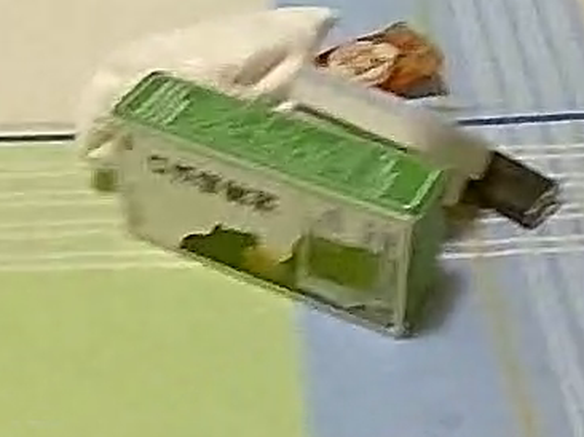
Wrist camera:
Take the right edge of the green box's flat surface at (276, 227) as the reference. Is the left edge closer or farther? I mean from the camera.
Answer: Farther
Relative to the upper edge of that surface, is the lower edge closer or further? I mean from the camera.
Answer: Further
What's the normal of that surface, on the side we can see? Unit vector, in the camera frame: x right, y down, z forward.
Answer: x=-0.47, y=0.57, z=-0.68
